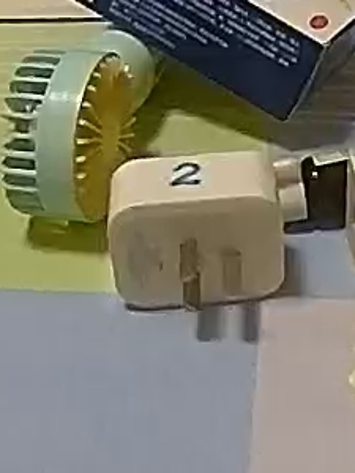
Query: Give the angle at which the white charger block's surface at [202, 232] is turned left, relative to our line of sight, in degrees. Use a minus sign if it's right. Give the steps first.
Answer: Normal (right, down, forward): [0.05, 0.60, -0.80]
Result: -5
